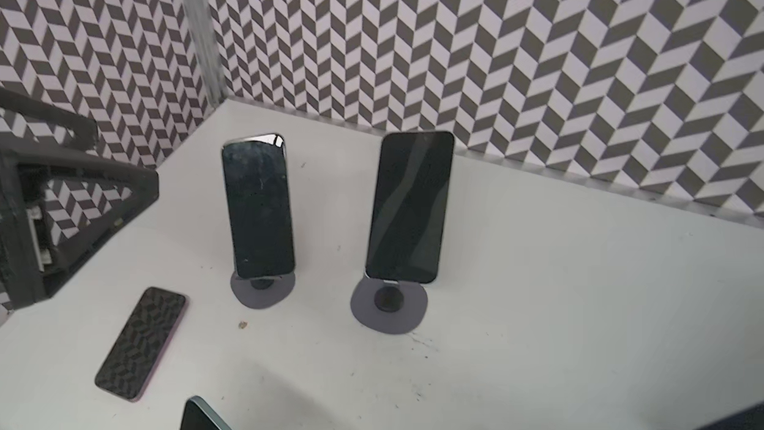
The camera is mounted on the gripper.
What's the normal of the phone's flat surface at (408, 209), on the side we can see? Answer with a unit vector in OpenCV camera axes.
x=-0.07, y=-0.22, z=-0.97

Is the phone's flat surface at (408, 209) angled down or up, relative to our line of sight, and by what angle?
13° up

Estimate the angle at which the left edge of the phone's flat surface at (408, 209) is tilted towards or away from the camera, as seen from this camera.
1° away

